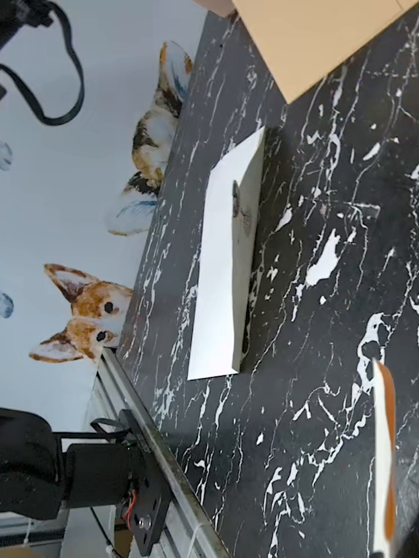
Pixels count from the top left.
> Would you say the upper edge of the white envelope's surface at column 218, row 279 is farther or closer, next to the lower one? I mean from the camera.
farther
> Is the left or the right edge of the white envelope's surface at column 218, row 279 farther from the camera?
left
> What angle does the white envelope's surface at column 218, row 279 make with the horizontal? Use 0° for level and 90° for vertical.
4 deg
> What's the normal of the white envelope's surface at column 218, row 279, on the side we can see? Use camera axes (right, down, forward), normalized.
[-0.93, -0.21, -0.31]
